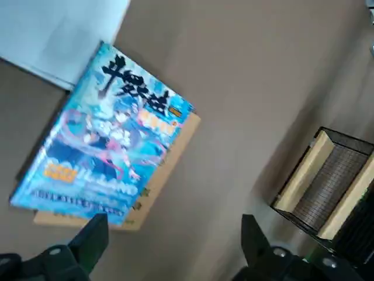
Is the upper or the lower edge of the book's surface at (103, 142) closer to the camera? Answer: The upper edge.
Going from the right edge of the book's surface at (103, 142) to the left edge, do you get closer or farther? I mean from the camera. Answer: Closer.
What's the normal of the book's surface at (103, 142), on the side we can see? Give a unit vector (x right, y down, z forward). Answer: [0.51, 0.39, -0.77]
